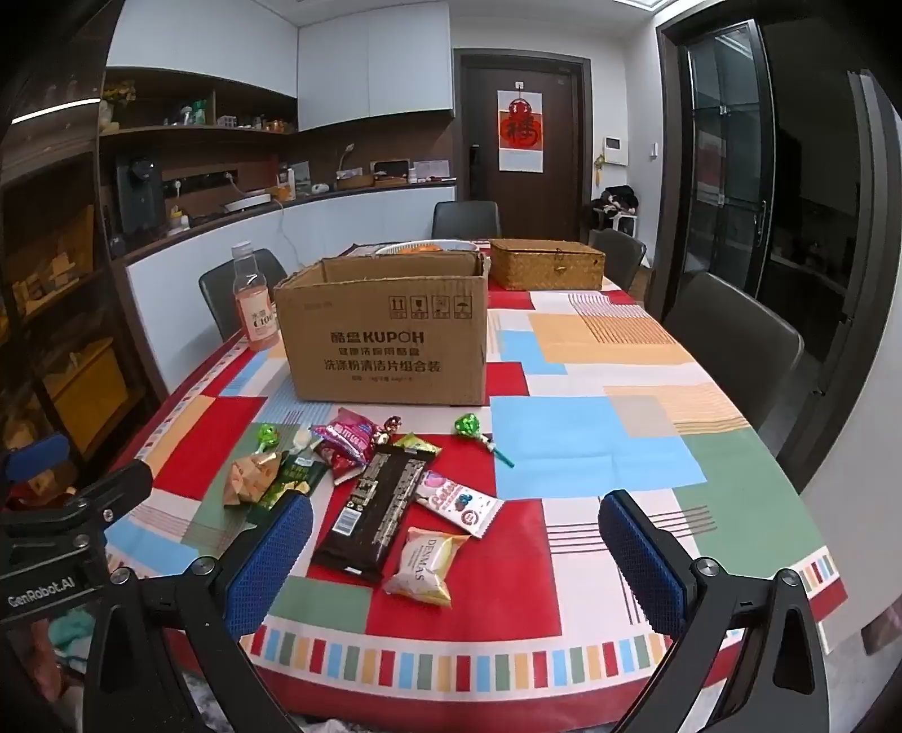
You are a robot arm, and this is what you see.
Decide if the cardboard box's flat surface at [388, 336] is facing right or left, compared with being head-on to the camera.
left
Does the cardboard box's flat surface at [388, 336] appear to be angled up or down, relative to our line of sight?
down
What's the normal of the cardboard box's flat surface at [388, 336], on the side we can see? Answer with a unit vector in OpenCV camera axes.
[-0.08, 0.51, -0.86]
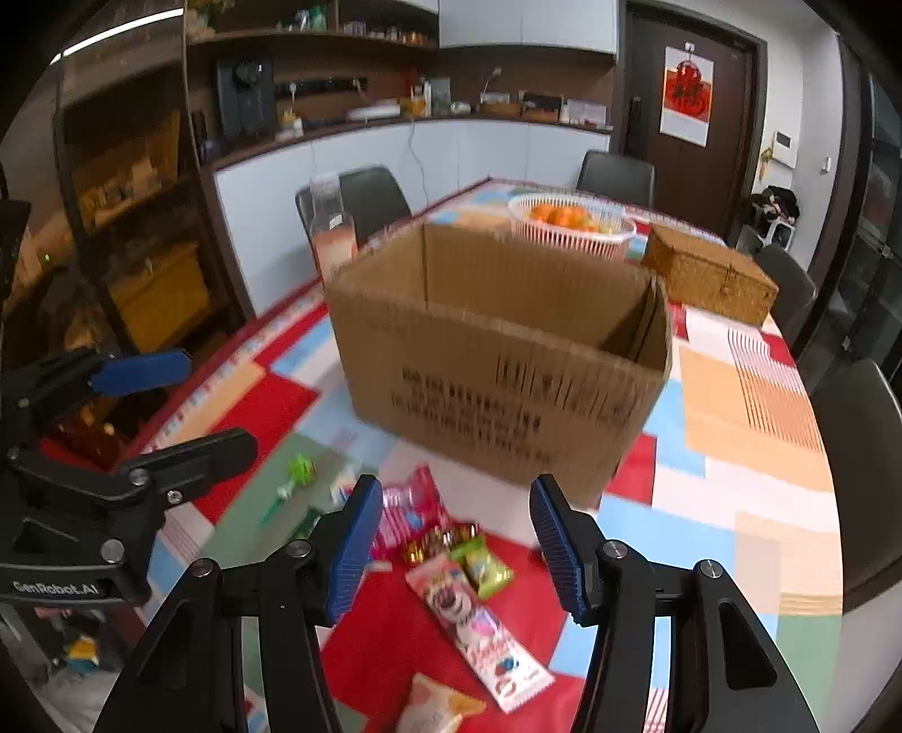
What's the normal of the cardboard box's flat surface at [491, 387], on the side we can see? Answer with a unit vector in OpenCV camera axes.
[-0.46, 0.60, -0.66]
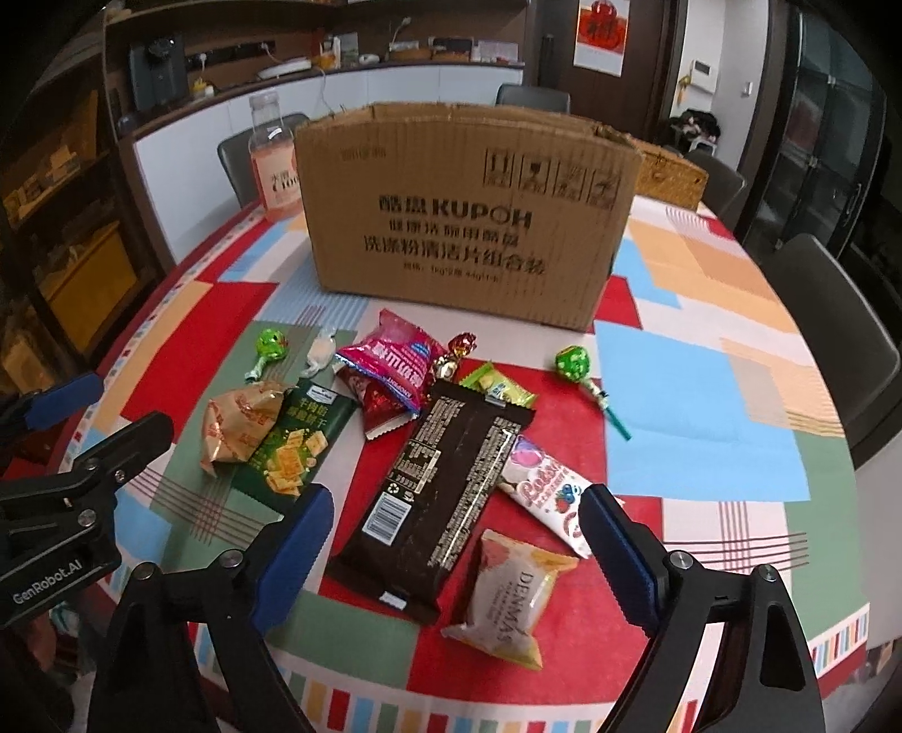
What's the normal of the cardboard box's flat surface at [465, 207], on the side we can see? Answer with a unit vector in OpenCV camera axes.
[-0.23, 0.74, -0.64]
